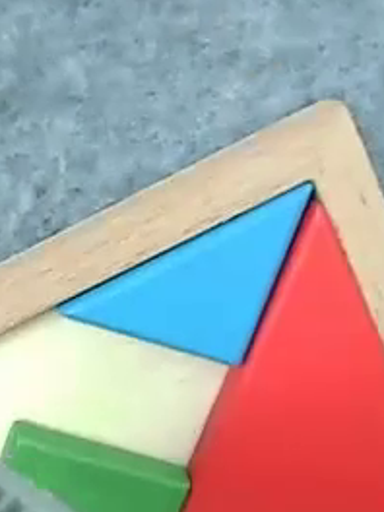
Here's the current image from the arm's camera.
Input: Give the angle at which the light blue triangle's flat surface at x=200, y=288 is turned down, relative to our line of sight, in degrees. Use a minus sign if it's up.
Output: 15
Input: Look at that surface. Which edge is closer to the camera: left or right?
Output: Left
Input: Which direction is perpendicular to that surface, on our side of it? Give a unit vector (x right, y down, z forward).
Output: x=0.18, y=0.23, z=-0.96
